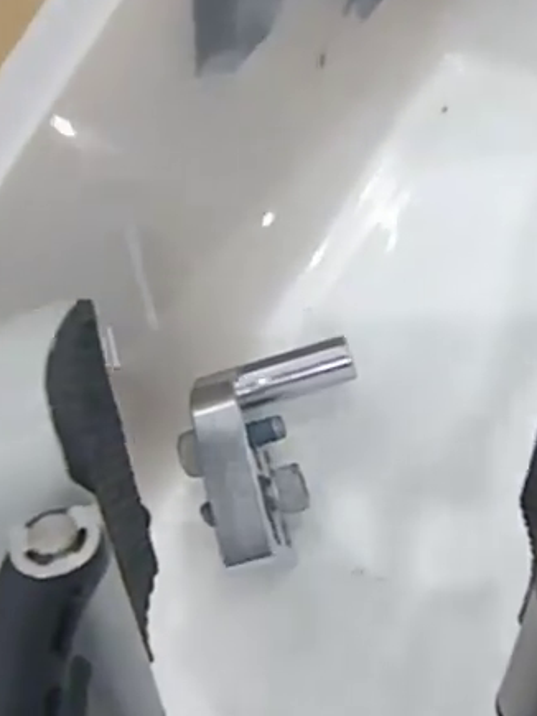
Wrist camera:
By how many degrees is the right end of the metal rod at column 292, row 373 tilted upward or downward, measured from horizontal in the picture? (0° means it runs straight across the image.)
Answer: 16° up
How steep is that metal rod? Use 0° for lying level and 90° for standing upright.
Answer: 6°
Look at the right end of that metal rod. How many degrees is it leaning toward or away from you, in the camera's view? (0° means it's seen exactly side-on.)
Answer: 1° toward
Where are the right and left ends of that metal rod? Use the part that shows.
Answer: column 352, row 356 and column 233, row 390
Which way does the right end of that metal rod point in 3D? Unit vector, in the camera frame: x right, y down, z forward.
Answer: x=0.96, y=-0.28, z=-0.04
